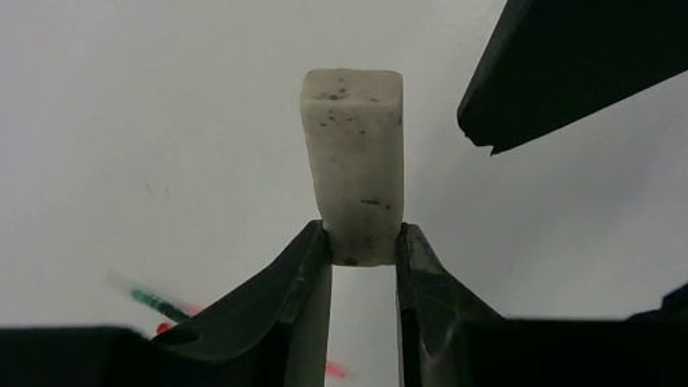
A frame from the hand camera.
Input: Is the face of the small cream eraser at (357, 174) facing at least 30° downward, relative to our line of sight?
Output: yes
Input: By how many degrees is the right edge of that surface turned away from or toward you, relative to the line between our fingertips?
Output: 3° toward
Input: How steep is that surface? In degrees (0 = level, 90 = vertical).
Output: 36°
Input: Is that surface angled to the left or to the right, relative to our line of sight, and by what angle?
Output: 8° left
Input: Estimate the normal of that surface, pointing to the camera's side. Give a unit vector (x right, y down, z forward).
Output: [-0.11, 0.73, -0.67]
